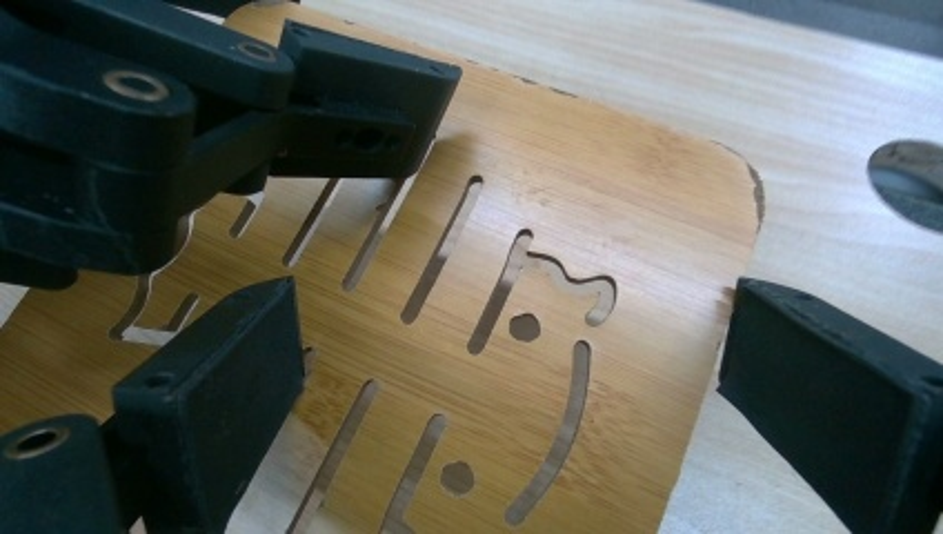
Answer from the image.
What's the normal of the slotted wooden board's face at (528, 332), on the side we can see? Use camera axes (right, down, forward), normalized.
(-0.09, -0.27, -0.96)
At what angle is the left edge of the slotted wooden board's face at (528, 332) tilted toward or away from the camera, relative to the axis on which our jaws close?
6 degrees away
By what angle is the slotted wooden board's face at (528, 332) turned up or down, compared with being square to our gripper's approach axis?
33 degrees up
